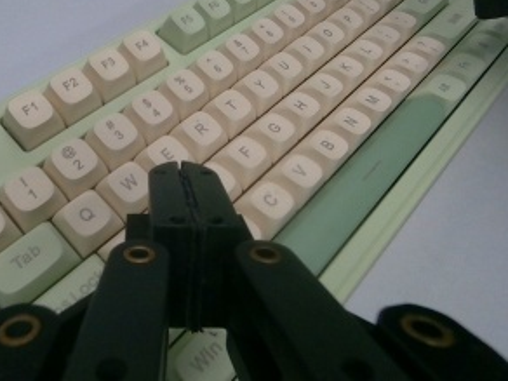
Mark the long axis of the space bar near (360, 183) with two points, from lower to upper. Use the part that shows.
(295, 257) and (434, 98)

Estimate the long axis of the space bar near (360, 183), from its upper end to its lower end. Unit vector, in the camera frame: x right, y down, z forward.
x=-0.59, y=0.58, z=-0.55

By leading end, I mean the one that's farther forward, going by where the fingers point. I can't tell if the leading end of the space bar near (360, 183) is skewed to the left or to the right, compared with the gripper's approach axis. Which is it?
Right.

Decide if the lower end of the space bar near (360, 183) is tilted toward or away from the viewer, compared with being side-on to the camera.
Toward.

